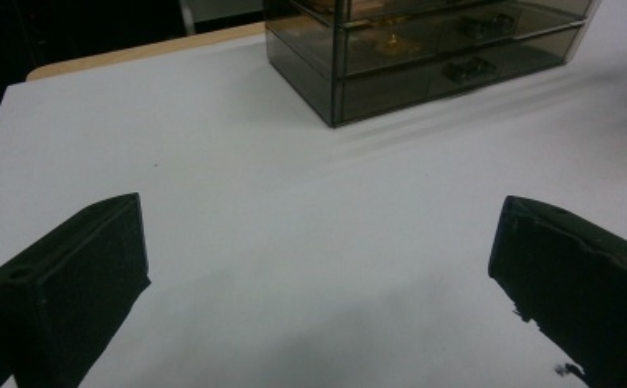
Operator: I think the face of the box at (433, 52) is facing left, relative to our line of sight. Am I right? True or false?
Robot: false
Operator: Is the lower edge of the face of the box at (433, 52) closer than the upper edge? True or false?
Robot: false
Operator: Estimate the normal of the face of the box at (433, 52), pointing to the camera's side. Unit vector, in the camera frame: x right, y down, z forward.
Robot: x=0.43, y=0.61, z=-0.66
